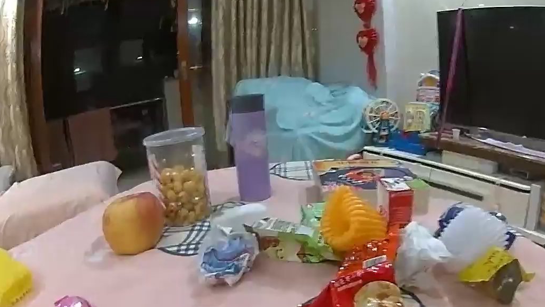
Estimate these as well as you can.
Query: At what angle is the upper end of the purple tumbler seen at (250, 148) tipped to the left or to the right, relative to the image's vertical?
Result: Left by 5 degrees
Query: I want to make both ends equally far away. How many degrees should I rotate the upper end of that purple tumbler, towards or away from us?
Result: Turn it away from us by 7 degrees
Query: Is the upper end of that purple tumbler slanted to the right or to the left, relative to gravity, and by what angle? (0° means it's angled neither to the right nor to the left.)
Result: Left by 1 degree
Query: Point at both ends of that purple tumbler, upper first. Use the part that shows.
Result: (245, 94) and (255, 201)
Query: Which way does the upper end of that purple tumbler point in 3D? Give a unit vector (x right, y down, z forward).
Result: x=-0.09, y=-0.99, z=-0.14
